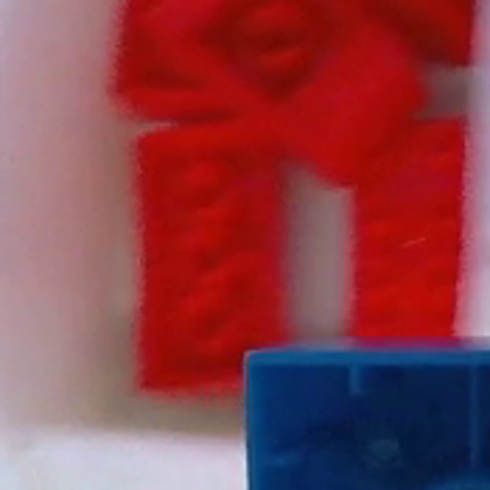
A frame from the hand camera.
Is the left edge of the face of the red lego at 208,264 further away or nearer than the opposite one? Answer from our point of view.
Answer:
further away
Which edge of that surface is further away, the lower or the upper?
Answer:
upper
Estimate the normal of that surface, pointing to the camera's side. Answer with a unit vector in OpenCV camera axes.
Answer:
x=-0.25, y=-0.26, z=-0.93
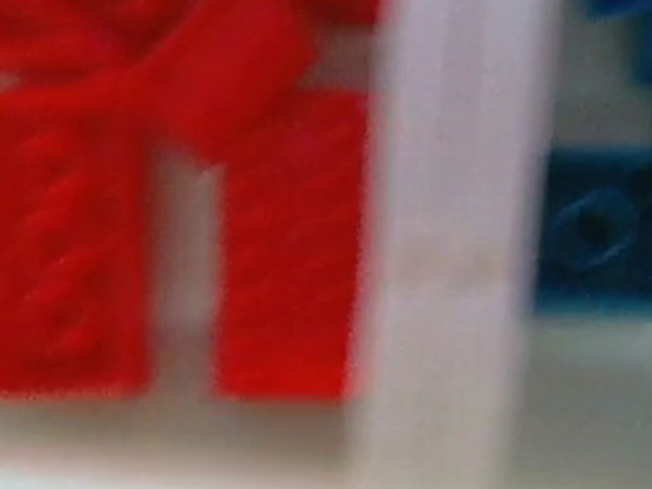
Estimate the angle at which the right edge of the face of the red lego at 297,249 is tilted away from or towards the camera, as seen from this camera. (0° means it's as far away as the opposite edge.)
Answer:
9 degrees towards
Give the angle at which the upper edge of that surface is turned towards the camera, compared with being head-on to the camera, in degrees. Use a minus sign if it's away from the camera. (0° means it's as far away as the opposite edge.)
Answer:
-13
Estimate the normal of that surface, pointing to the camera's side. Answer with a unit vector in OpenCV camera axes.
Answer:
x=-0.12, y=-0.23, z=-0.96
